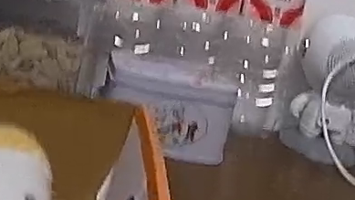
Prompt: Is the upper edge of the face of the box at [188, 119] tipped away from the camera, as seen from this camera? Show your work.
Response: Normal (right, down, forward): x=0.22, y=0.25, z=-0.94
Result: No.

